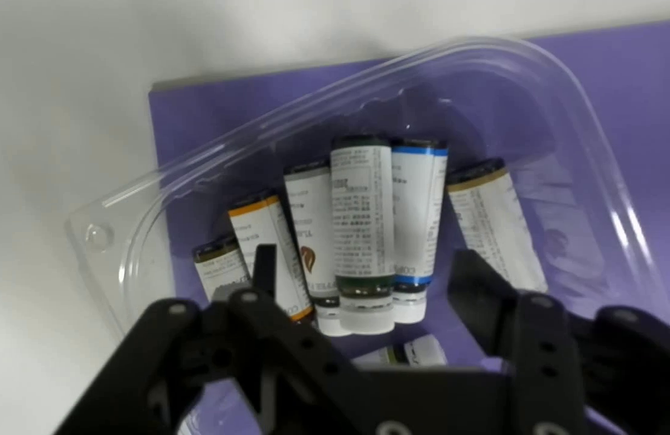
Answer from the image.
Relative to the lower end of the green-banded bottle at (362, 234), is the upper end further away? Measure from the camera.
no

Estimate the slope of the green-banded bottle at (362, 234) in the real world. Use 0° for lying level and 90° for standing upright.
1°

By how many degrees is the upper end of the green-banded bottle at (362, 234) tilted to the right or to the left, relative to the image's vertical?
2° left

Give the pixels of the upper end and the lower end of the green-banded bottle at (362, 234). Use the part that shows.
(359, 136) and (365, 335)

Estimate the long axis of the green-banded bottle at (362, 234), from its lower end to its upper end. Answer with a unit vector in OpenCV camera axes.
x=-0.04, y=-0.98, z=-0.19

